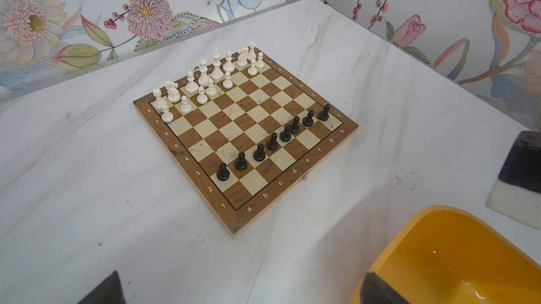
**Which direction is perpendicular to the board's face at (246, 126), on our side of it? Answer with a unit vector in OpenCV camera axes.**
[0.14, -0.58, -0.80]

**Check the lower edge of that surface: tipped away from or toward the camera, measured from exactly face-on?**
Toward

